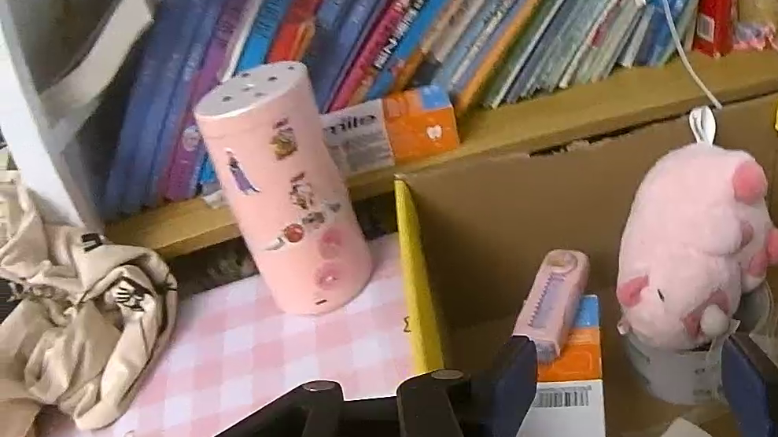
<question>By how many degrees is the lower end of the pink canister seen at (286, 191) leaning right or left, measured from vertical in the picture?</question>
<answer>Right by 20°.</answer>
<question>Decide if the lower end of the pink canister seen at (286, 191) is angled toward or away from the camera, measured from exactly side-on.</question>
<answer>Away.</answer>
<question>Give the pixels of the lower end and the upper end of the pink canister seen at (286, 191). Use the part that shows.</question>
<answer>(333, 309) and (248, 70)</answer>
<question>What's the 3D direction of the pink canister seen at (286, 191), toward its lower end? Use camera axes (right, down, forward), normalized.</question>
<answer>x=0.25, y=0.82, z=0.51</answer>
